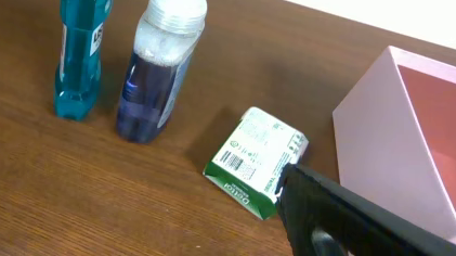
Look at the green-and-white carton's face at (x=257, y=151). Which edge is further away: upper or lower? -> upper
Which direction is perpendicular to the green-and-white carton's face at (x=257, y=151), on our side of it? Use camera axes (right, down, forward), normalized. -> (0.28, -0.66, -0.70)
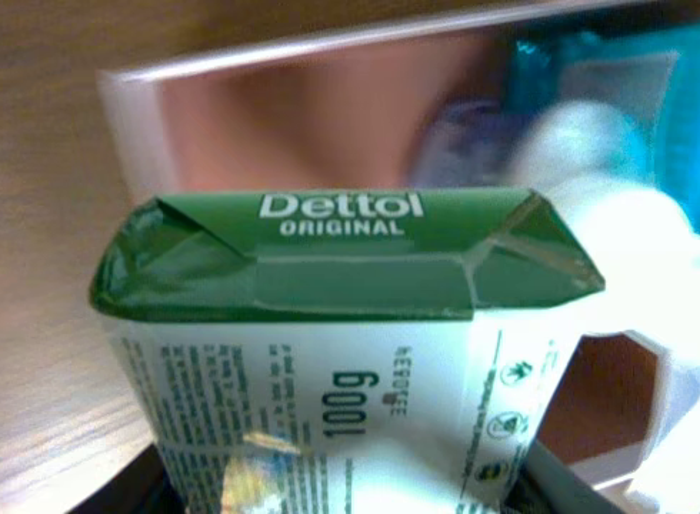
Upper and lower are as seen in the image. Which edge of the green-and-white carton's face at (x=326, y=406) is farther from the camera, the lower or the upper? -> lower
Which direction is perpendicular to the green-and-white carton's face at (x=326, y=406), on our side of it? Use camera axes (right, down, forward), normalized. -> (0.01, 0.56, -0.83)
